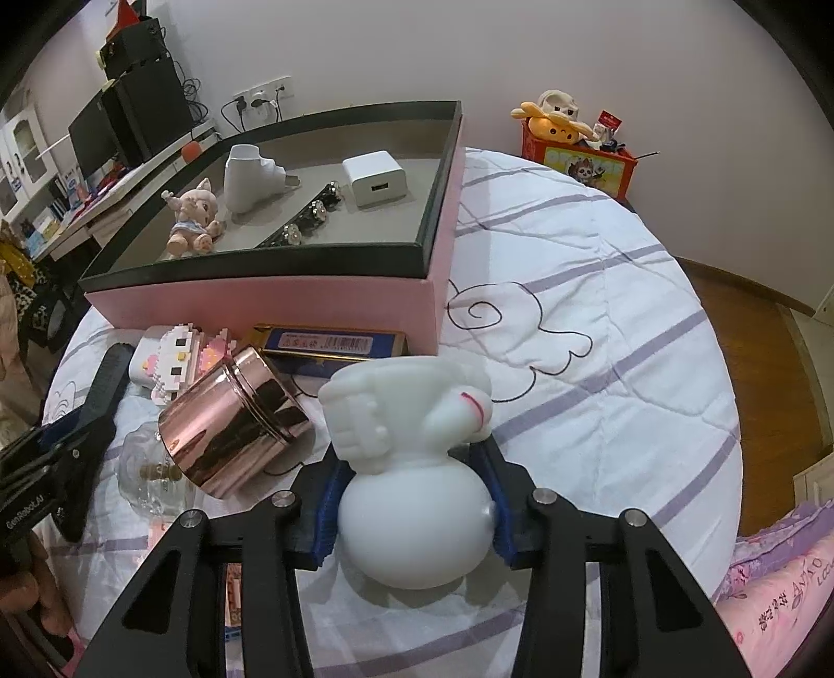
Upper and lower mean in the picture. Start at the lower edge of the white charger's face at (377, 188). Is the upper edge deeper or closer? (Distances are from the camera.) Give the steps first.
Normal (right, down, forward): (0.33, 0.68, -0.65)
Result: Closer.
